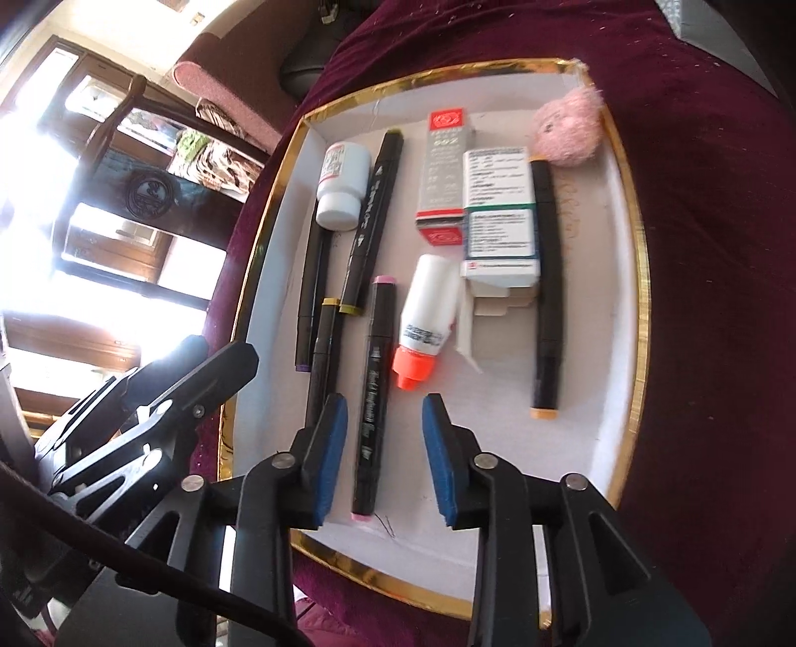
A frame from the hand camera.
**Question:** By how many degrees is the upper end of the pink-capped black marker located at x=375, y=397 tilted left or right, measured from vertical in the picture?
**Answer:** right by 6 degrees

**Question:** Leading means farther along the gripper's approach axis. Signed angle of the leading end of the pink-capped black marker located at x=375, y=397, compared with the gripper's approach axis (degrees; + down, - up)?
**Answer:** -66

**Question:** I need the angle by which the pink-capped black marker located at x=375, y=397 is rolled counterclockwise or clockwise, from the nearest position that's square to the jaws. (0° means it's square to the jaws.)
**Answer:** clockwise by 6 degrees

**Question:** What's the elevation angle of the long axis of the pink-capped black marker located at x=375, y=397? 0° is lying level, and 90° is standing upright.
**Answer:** 0 degrees

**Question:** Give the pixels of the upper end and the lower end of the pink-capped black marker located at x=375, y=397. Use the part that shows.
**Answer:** x=388, y=277 and x=363, y=517

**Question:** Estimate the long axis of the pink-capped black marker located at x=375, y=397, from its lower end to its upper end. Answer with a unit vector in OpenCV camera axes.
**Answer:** [0.09, -0.98, 0.17]

